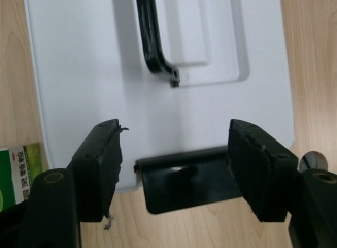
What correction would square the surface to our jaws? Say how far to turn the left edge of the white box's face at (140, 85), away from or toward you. turn it 9° away from me
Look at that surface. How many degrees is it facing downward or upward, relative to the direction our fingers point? 18° up
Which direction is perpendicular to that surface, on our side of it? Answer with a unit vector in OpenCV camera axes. x=0.22, y=0.00, z=-0.97
